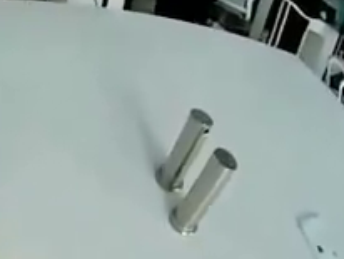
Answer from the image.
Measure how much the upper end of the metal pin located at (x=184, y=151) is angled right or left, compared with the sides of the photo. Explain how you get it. Ends: upper (x=203, y=112); lower (x=163, y=189)
Result: right by 28°
